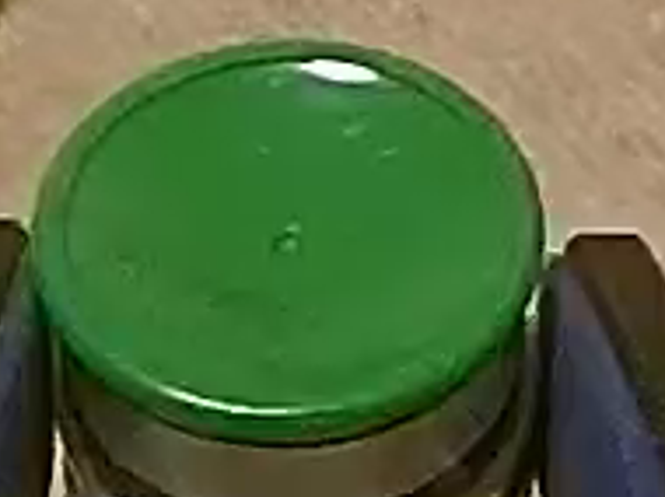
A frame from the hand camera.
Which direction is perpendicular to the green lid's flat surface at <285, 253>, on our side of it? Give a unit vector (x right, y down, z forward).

[-0.03, -0.66, -0.75]

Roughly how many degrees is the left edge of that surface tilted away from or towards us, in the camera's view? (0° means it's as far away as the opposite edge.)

3 deg away.

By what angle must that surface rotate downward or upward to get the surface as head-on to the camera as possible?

Turn it 41 deg down.

